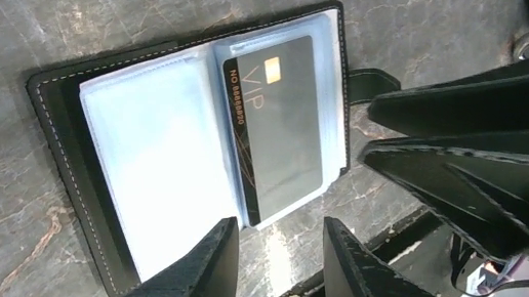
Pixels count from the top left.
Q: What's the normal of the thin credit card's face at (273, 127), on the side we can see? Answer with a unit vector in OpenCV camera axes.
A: (0.67, 0.24, -0.71)
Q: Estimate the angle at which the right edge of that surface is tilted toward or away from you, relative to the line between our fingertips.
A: 44 deg away
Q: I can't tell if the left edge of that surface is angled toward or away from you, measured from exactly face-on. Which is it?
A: toward
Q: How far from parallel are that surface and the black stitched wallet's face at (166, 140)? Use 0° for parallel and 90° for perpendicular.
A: 7 deg
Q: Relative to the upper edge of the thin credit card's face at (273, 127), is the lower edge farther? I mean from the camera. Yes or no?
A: yes
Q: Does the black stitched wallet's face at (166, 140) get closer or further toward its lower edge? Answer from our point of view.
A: further
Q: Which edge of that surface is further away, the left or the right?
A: right
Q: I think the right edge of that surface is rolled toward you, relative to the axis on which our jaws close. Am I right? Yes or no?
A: no
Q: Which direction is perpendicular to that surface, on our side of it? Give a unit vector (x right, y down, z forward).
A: (0.57, 0.25, -0.78)
